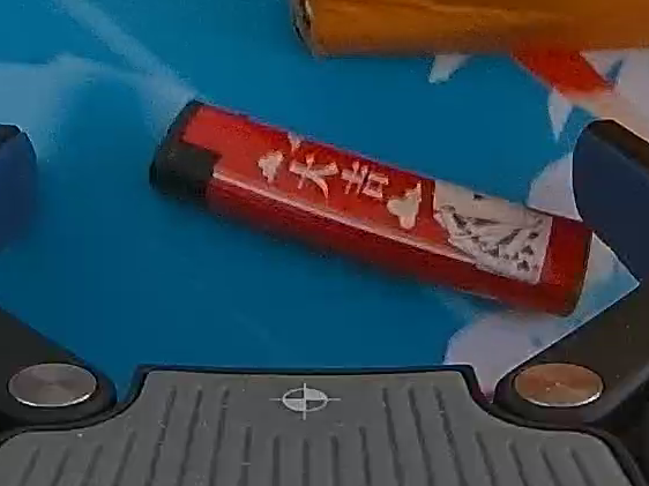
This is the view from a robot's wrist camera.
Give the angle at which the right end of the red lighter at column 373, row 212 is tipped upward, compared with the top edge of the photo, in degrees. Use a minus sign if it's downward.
-19
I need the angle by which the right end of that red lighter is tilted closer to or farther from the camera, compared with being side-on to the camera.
closer to the camera by 3 degrees
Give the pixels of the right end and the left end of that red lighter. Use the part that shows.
column 586, row 277 and column 163, row 134
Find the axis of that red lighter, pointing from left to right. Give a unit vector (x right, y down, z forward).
[0.93, 0.34, -0.09]
